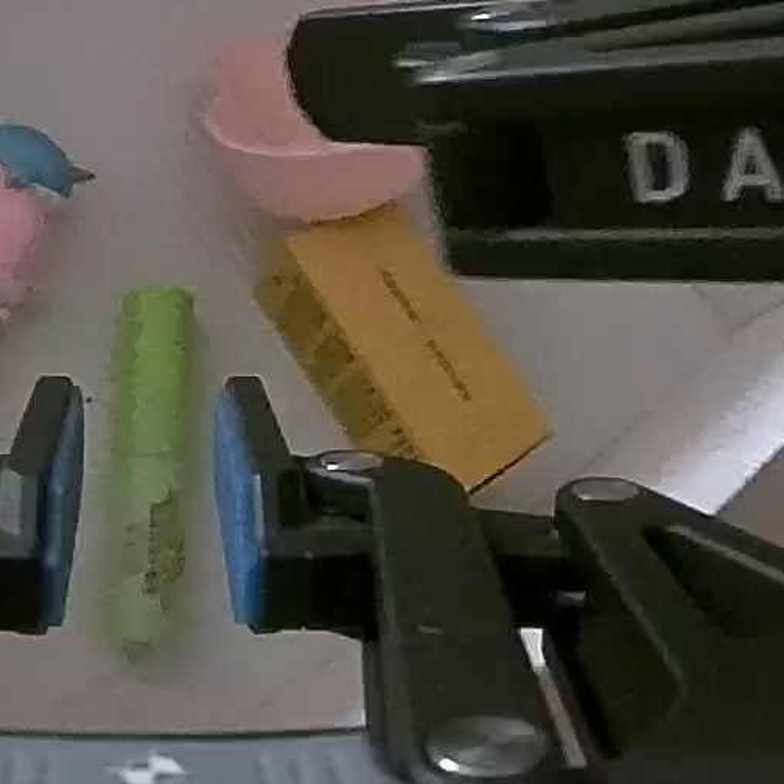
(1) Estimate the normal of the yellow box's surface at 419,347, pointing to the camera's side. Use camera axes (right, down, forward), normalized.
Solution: (0.31, -0.32, -0.89)
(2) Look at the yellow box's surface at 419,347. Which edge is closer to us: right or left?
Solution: The left edge.
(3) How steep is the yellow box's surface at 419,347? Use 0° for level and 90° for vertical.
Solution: 2°.
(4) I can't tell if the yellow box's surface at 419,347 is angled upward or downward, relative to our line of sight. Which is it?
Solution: Upward.
